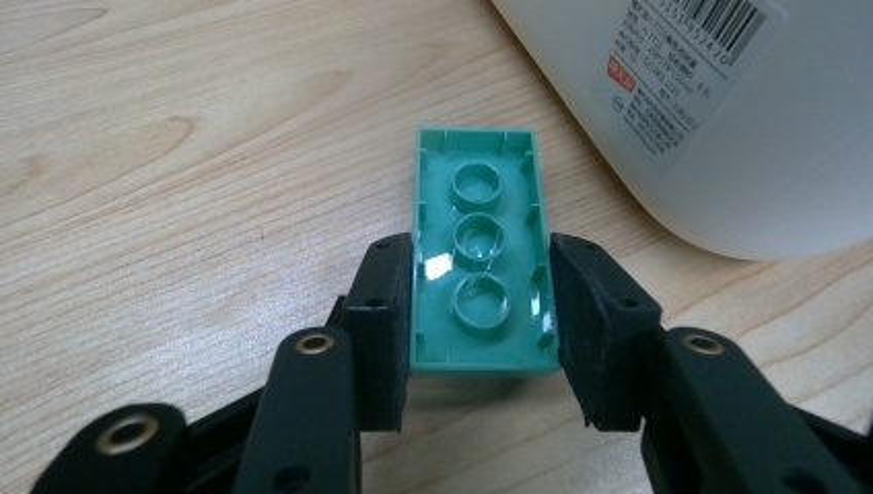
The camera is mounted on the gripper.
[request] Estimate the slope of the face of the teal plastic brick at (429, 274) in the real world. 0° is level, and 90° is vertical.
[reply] 1°
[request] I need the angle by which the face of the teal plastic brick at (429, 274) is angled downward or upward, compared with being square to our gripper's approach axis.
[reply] up by 43°
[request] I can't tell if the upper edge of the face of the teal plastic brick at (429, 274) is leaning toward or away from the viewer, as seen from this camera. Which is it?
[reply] away
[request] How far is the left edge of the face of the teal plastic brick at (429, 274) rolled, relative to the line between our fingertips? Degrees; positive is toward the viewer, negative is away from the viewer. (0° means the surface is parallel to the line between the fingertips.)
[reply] 2
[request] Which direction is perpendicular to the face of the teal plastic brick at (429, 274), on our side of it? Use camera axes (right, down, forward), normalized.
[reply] x=0.03, y=-0.43, z=-0.90
